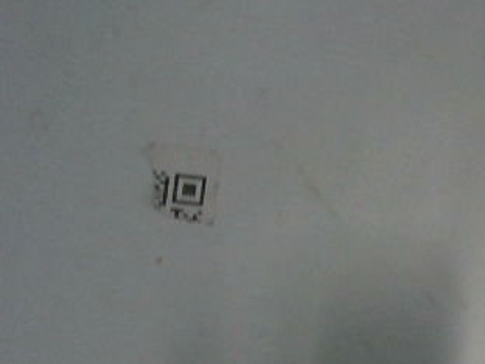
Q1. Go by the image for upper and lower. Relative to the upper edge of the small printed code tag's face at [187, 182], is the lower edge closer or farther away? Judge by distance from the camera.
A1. closer

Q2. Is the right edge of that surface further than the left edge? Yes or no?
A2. no

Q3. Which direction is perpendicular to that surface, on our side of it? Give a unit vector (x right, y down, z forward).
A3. [-0.28, -0.21, -0.94]

